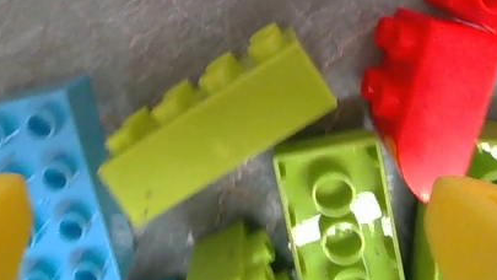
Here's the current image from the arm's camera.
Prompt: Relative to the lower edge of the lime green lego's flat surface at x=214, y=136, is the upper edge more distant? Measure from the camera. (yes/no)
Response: no

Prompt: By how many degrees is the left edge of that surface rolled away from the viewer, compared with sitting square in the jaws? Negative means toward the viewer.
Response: 3

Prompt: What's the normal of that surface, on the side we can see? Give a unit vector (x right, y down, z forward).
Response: [-0.02, 0.35, -0.94]

